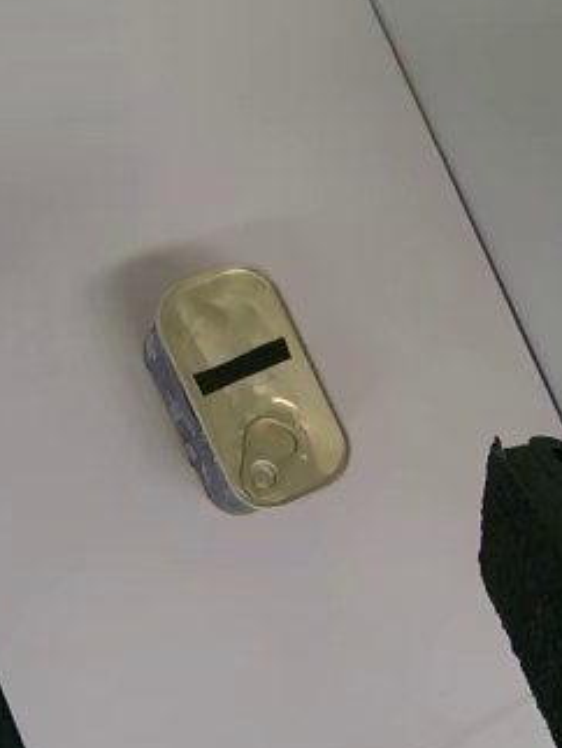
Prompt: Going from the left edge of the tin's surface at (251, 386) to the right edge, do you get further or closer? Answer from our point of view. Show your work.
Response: Normal (right, down, forward): [0.29, -0.24, -0.93]
Result: further

